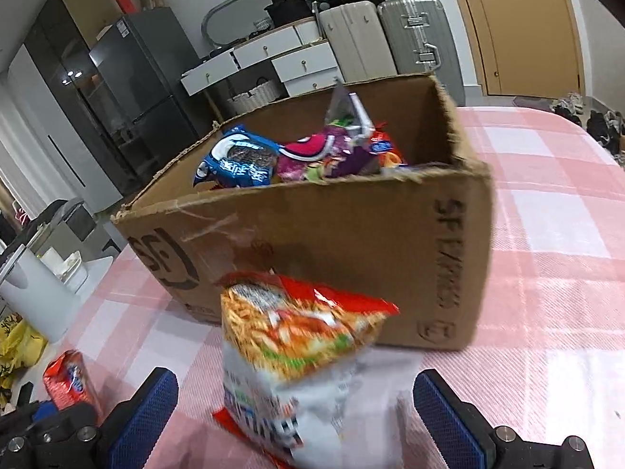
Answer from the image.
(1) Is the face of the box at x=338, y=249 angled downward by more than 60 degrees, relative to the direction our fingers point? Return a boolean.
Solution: false
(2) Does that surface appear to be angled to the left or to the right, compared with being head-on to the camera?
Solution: to the left
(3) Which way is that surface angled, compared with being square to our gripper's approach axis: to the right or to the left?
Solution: to the left
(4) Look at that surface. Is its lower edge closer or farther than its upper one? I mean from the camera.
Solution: farther
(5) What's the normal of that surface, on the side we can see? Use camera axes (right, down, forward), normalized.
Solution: x=-0.30, y=0.65, z=-0.70
